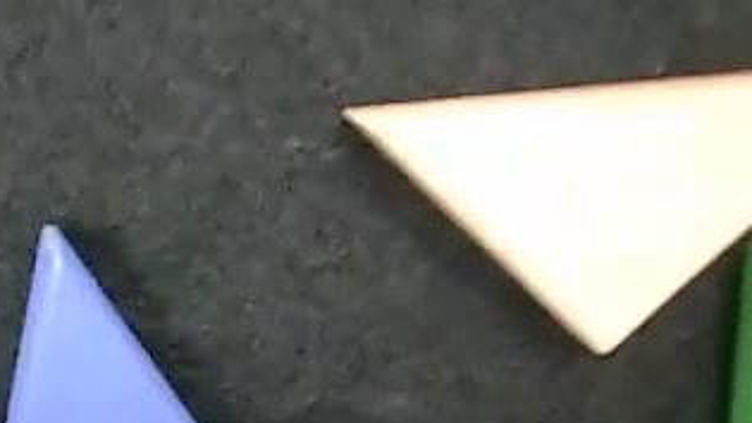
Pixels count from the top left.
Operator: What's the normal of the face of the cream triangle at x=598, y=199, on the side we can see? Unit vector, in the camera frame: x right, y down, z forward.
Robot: [0.28, 0.11, -0.96]
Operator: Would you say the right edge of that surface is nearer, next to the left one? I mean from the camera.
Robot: no
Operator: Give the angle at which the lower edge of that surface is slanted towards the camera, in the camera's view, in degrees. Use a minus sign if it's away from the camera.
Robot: -7
